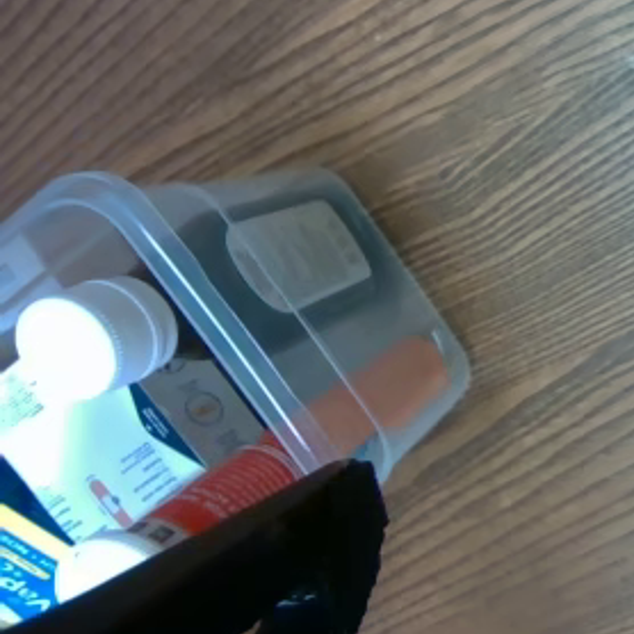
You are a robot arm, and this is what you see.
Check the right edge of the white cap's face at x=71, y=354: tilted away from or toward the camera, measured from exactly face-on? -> toward the camera
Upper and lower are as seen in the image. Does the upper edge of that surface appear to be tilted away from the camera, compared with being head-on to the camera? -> no
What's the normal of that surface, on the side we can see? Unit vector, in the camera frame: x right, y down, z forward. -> (-0.55, 0.35, -0.76)
